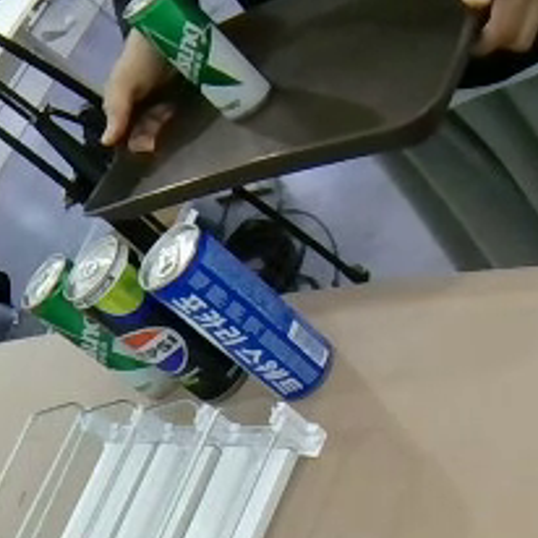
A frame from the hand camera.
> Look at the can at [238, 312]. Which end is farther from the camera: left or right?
the right end
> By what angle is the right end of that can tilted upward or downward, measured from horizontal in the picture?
downward by 40°
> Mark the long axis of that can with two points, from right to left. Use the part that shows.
[320, 383] and [153, 244]
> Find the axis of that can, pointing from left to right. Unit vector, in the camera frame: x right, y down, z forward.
[0.65, 0.58, 0.49]
